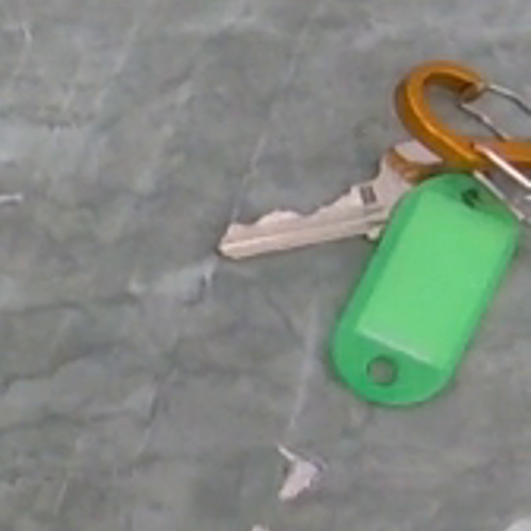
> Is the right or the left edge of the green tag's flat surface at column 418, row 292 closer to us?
left
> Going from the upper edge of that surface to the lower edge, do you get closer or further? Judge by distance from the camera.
closer
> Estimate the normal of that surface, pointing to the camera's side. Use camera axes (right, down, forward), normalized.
x=0.30, y=-0.28, z=-0.91
